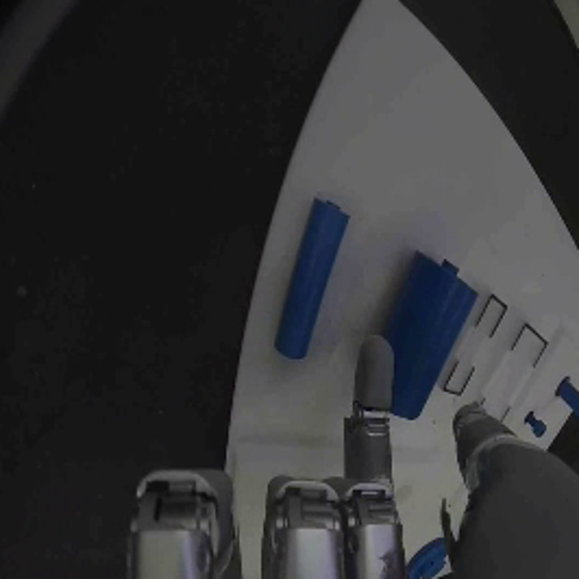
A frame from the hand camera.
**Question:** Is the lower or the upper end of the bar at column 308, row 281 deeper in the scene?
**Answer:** The lower end.

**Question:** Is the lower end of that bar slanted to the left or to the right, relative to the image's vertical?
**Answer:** To the left.

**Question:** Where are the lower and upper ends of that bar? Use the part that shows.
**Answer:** column 287, row 357 and column 333, row 204

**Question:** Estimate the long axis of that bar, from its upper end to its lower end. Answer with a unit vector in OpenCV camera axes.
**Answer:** [-0.30, 0.92, 0.27]

